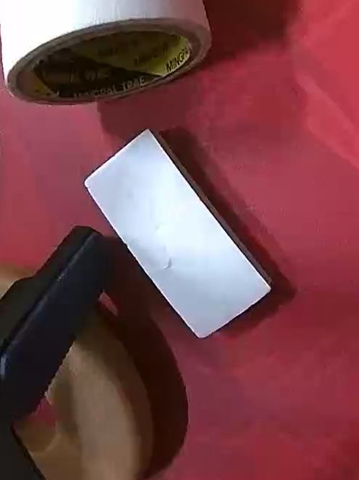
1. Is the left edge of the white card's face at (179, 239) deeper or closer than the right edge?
Deeper
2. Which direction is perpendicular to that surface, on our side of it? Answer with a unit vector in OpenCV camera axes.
[-0.30, 0.16, -0.94]
